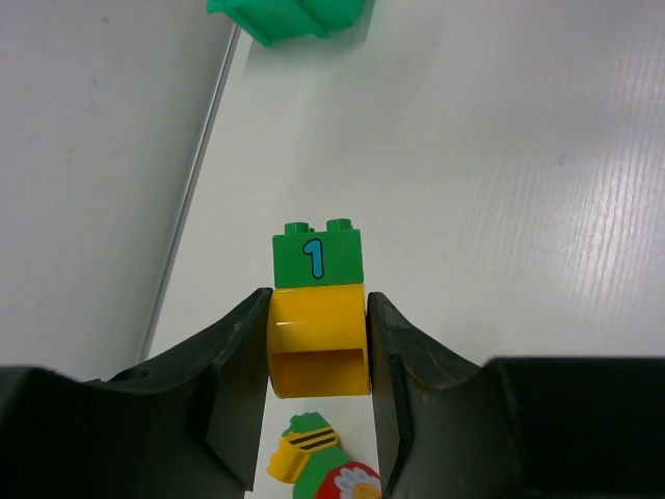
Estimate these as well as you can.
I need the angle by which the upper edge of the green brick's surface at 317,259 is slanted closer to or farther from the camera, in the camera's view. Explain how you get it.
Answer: Normal (right, down, forward): (-0.11, -0.16, -0.98)
Result: 8° farther.
